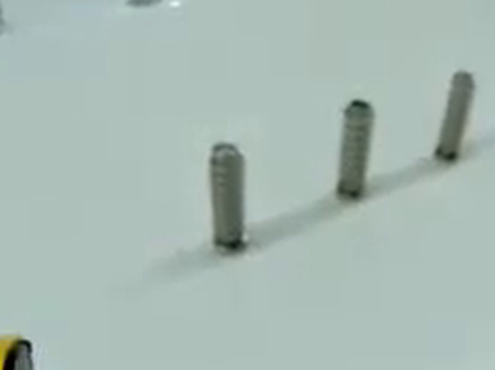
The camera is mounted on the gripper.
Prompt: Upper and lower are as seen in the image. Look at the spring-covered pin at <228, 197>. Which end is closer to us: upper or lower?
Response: Upper

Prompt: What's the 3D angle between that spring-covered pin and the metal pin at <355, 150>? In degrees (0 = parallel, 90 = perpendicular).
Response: 2 deg

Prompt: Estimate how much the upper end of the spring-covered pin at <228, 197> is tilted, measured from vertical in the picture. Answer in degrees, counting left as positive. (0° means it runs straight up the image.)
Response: 1

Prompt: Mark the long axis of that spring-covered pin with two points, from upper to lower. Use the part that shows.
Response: <227, 143> and <229, 251>

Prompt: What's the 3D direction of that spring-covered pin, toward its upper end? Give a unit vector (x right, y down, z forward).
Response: [0.01, -0.77, -0.64]

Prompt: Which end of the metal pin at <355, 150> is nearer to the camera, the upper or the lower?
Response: Upper

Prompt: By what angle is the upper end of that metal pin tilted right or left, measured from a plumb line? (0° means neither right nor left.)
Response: 0 deg

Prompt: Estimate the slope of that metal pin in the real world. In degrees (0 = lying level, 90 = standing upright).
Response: 90 deg

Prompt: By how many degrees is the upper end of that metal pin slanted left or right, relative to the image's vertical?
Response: 6 deg right

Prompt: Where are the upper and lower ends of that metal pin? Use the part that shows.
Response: <360, 100> and <349, 199>

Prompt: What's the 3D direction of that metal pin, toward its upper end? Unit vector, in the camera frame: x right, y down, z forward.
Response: [-0.02, -0.77, -0.64]

